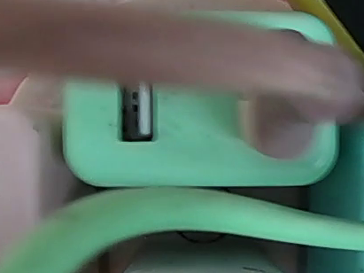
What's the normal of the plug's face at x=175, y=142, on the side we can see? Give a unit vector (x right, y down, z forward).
x=0.04, y=0.06, z=-1.00
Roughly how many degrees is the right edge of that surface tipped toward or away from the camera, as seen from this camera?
away by 2 degrees
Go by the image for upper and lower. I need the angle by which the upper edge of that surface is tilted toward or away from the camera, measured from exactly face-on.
toward by 4 degrees
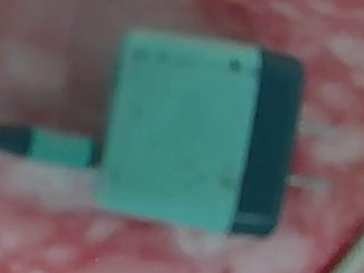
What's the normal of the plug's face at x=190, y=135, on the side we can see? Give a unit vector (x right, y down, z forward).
x=0.09, y=0.04, z=-1.00
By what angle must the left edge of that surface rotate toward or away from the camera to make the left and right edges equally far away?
turn it away from the camera by 6 degrees
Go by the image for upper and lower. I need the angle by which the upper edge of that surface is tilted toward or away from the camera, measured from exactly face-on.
toward by 2 degrees
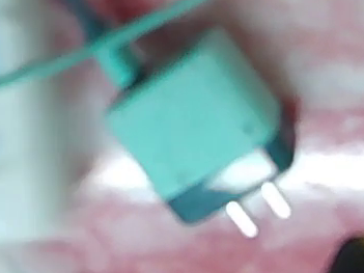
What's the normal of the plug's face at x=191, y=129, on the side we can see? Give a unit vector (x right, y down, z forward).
x=-0.17, y=0.34, z=-0.93
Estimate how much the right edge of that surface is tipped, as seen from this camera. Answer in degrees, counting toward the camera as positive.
10
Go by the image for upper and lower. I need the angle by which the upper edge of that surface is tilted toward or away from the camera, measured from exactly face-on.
toward by 19 degrees
